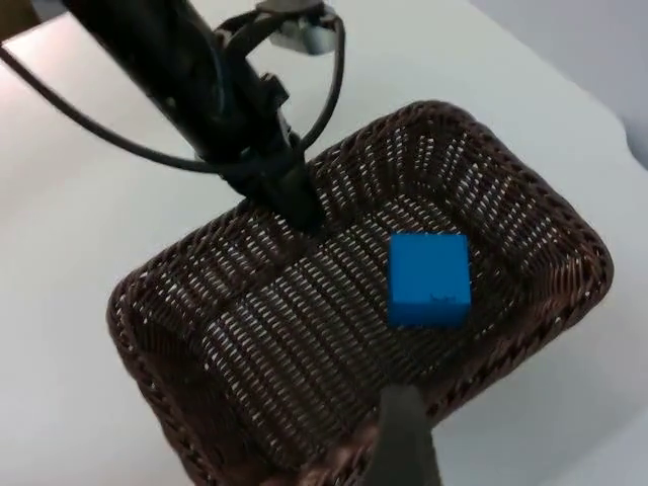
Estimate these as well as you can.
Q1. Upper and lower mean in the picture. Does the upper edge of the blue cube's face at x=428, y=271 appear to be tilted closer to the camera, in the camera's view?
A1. no

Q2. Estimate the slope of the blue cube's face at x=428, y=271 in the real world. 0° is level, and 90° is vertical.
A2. 6°

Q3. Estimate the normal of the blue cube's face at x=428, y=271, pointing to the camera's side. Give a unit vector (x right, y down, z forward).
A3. (0.00, -0.58, -0.81)

